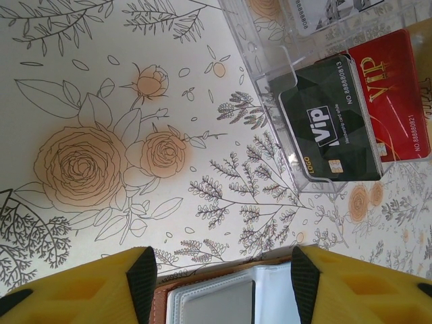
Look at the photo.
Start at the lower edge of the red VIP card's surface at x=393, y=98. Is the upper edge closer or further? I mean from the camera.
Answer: Closer
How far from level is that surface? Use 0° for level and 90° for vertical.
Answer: 72°
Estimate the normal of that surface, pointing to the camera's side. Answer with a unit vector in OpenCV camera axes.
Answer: (-0.56, 0.34, -0.75)
